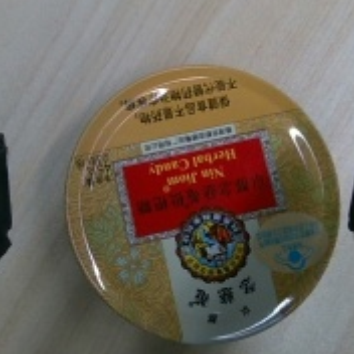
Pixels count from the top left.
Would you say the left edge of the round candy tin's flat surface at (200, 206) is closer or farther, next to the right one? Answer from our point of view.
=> Closer.
